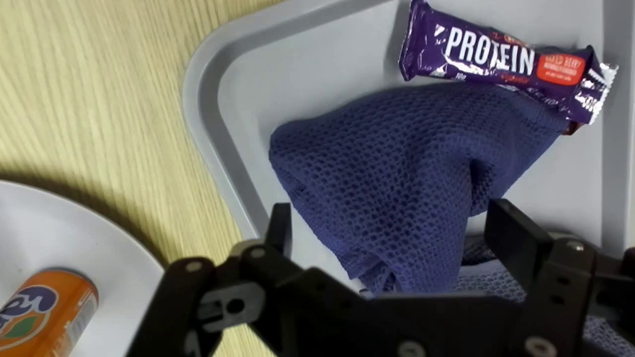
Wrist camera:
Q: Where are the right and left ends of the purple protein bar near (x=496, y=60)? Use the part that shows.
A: (x=610, y=94) and (x=401, y=33)
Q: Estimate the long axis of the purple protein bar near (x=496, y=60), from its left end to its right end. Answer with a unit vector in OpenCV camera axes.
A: [0.97, 0.21, 0.14]
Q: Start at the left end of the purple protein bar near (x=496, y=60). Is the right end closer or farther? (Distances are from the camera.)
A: Farther
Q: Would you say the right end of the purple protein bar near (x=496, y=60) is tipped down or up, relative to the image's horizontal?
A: Down
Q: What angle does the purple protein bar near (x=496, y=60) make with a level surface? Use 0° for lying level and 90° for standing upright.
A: 1°
